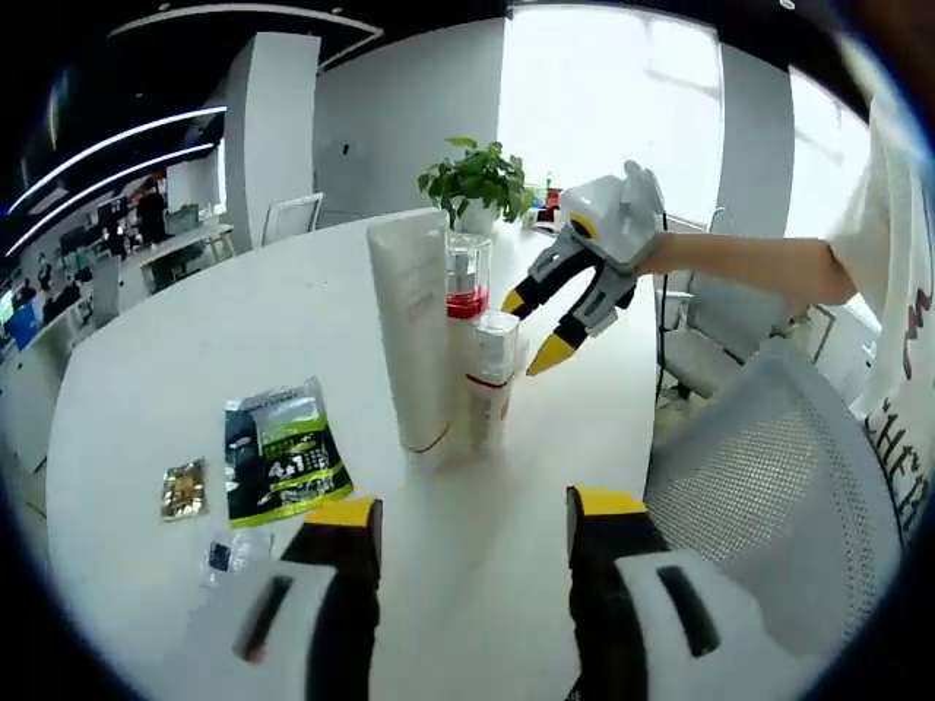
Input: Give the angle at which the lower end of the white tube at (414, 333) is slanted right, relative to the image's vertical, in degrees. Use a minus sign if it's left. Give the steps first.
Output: Ends: lower (428, 454); upper (406, 212)
Result: 5
